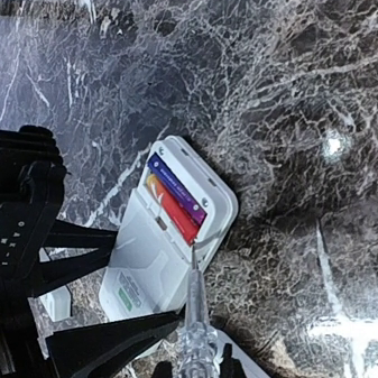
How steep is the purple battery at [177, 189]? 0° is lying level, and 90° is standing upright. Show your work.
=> Ends: upper [150, 156]; lower [204, 222]
Axis, lower to upper (right, down, forward): x=-0.55, y=-0.65, z=0.52
Up: x=-0.77, y=0.12, z=-0.63
Result: 1°
